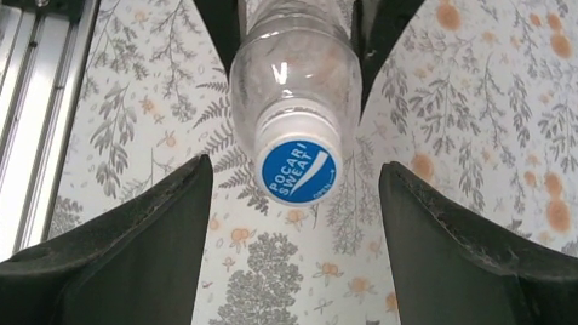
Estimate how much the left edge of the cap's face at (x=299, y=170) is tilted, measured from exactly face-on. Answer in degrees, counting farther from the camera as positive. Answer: -5
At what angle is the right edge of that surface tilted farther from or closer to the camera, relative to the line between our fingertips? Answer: Farther by 5°.
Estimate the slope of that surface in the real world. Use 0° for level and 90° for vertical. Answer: 50°.
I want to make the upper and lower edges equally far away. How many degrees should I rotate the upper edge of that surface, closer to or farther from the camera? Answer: Turn it farther from the camera by 35°.
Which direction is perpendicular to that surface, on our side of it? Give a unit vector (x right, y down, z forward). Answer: x=0.06, y=0.56, z=-0.82
